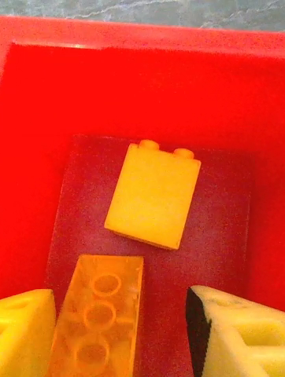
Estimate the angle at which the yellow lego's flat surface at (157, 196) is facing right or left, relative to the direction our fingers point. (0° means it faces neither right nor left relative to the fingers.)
7 deg left
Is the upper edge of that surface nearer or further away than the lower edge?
further away
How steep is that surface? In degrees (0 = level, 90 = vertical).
3 deg
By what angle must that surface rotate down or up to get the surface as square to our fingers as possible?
turn it 41 deg down
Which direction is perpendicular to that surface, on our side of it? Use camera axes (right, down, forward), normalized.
[-0.03, -0.25, -0.97]
